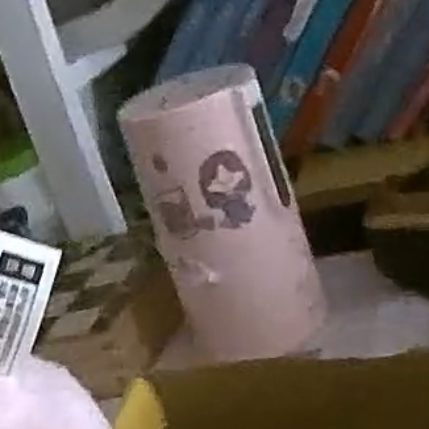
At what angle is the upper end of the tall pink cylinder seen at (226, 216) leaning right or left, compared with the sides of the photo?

18° left

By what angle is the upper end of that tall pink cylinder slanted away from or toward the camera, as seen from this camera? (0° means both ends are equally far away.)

19° toward the camera

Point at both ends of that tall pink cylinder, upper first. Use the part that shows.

(182, 76) and (275, 356)

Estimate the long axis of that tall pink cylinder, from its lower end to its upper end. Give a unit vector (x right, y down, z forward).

(-0.31, -0.90, -0.31)

